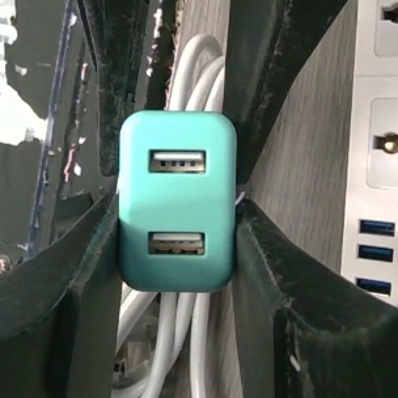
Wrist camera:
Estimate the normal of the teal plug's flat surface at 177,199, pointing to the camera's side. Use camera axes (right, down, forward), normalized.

x=0.03, y=0.08, z=-1.00

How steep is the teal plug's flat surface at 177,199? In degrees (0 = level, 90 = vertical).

27 degrees

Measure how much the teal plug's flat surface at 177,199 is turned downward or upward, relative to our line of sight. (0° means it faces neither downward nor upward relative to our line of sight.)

5 degrees down

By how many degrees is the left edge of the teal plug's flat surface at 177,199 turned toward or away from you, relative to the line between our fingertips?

0 degrees

